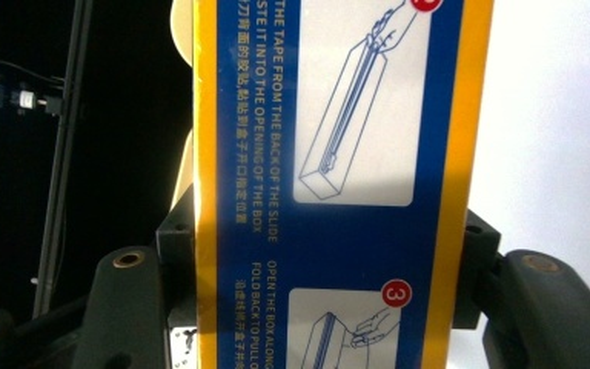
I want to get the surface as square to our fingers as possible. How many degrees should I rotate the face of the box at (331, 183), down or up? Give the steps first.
Normal (right, down, forward): x=0.03, y=0.18, z=-0.98
Fingers: x=-0.05, y=-0.31, z=0.95
Result: turn it 7 degrees down
